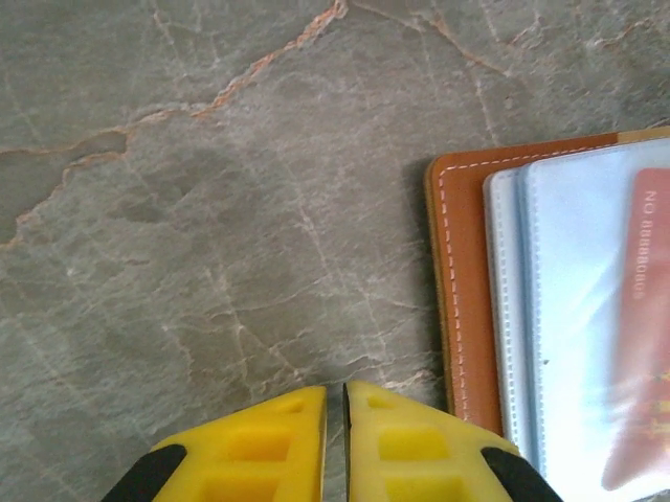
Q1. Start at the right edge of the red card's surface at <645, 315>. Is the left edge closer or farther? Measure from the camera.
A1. closer

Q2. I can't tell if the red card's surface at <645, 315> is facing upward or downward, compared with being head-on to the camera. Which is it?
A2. down

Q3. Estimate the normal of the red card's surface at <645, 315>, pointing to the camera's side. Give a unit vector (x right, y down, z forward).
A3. [0.30, 0.10, -0.95]

